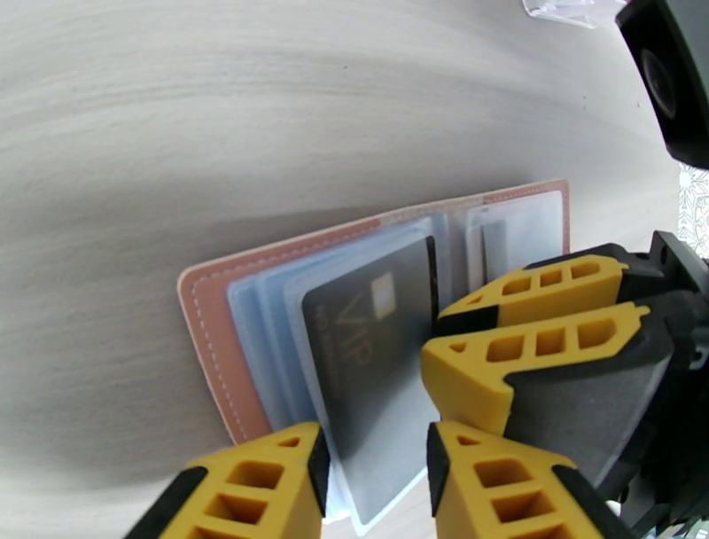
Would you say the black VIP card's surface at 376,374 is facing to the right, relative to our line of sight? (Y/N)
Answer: Y
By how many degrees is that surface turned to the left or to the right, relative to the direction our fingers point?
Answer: right by 41 degrees
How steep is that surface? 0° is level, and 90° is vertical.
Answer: 7 degrees
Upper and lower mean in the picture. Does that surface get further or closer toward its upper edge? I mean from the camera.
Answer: closer
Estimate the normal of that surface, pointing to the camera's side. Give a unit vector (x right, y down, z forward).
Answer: (0.62, 0.14, -0.77)
